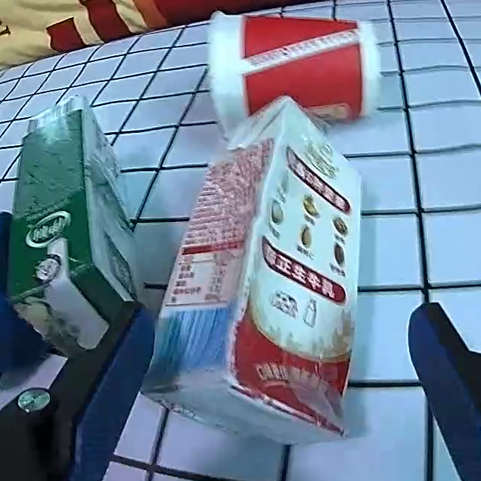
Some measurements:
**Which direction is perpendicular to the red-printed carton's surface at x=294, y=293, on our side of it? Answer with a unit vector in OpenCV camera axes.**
[0.68, -0.30, -0.66]

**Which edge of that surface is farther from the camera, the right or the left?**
Right

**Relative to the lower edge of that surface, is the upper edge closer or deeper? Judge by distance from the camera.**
Deeper

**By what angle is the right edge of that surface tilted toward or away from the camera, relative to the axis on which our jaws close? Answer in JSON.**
{"direction": "away", "degrees": 47}

